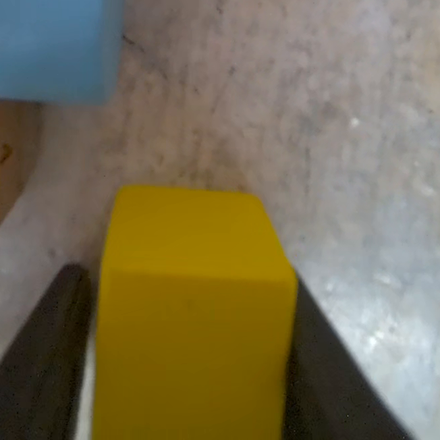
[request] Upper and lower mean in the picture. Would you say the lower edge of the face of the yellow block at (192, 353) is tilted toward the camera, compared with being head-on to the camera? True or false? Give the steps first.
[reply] Normal (right, down, forward): [0.14, 0.40, -0.91]
Result: false
